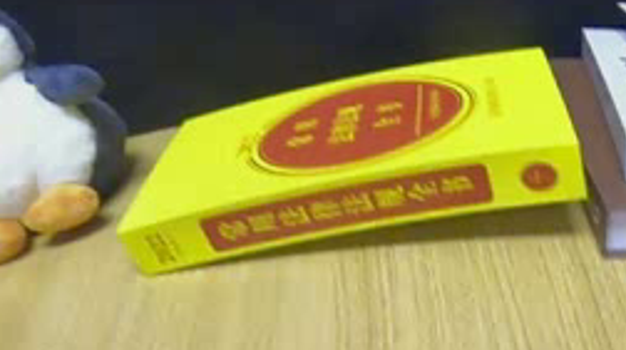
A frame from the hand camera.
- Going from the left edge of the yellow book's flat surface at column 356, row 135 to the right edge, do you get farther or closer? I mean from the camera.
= closer
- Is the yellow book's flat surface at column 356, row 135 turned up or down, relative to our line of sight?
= up
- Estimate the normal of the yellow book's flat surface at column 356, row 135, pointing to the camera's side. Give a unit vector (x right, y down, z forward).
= x=-0.32, y=-0.84, z=-0.43
